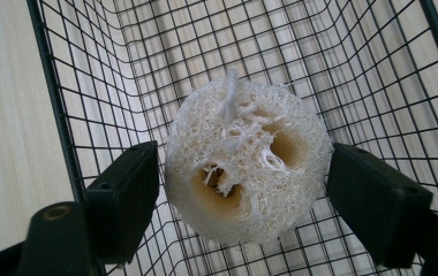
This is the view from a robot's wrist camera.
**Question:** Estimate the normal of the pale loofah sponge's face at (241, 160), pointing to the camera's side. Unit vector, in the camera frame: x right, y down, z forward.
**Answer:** x=0.03, y=0.21, z=-0.98

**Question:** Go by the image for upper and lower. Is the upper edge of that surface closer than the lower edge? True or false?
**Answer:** true

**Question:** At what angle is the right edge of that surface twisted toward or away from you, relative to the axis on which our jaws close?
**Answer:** 1° away

